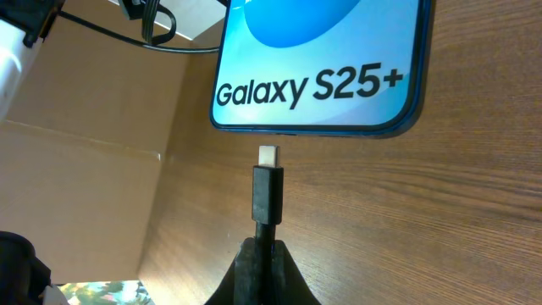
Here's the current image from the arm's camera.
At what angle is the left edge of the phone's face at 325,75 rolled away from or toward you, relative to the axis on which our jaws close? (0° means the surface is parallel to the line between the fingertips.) 39° away.
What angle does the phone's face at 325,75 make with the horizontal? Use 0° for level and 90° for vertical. 13°.
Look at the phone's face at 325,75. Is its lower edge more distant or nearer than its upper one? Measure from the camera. Nearer.
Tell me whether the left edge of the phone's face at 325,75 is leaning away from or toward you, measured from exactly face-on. Away.
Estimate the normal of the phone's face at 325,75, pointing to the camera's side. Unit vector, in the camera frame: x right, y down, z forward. x=-0.62, y=-0.10, z=-0.78
